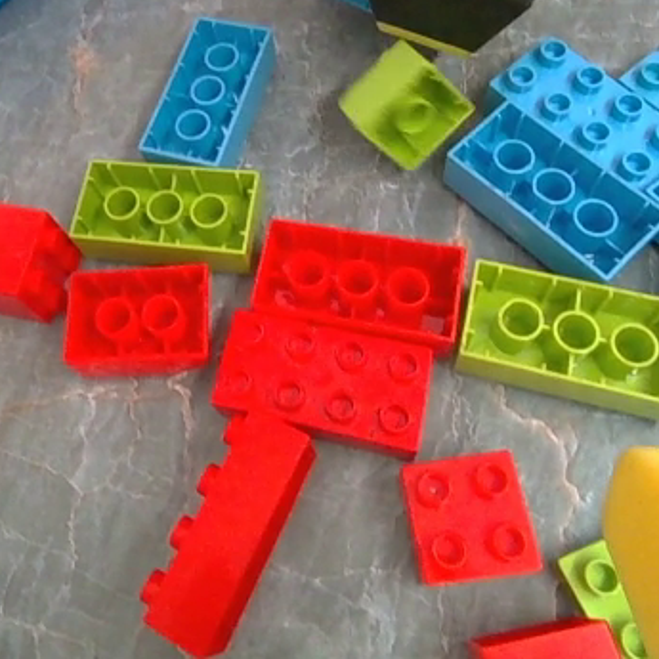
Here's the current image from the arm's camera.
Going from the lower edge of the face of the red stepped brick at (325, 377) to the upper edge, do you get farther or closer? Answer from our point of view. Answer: Farther
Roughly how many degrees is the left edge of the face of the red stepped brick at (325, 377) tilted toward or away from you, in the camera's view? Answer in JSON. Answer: {"direction": "away", "degrees": 1}
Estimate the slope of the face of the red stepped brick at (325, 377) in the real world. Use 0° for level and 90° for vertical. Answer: 1 degree
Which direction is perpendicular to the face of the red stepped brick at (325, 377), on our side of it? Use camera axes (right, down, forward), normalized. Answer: x=-0.01, y=-0.30, z=-0.96
